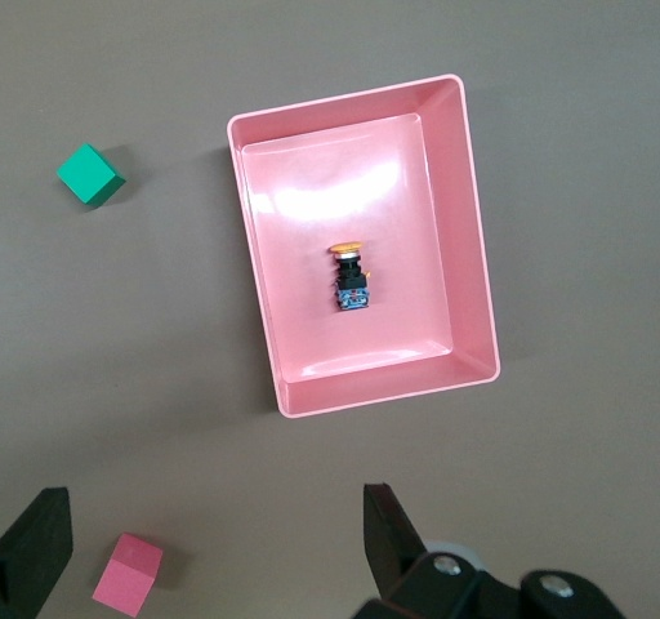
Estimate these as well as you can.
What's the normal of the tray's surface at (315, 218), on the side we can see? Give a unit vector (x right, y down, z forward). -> (0.15, 0.14, -0.98)
